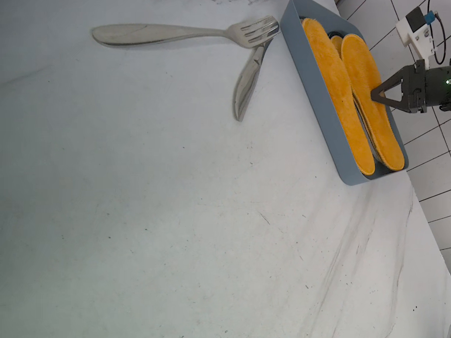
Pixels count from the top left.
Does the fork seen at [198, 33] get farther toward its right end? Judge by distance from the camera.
Yes.
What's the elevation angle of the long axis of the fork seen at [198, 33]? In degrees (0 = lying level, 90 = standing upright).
0 deg.
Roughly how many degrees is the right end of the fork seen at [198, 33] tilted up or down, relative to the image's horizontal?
0 deg.
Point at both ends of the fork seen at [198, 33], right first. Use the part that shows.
[280, 33] and [91, 34]
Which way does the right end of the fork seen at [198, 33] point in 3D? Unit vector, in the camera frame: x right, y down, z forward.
x=0.73, y=-0.42, z=0.54
